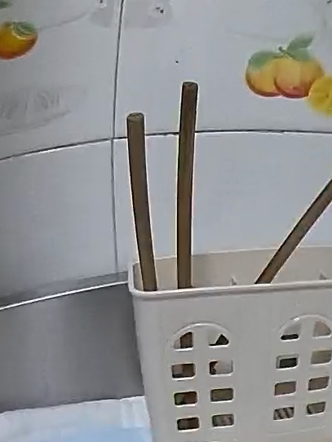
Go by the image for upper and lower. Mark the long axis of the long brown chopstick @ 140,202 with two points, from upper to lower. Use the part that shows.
135,113 and 150,292

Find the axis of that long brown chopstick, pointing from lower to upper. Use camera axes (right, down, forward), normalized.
[-0.08, -0.83, -0.55]

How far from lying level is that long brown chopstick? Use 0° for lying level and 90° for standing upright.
68°.

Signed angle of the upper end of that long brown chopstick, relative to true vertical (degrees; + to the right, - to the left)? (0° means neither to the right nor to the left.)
-3

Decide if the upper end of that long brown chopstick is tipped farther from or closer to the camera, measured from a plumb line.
Closer.

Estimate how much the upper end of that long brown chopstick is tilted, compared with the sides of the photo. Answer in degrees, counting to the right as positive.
-5

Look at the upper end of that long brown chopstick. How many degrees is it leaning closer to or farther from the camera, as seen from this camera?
Closer by 32°.

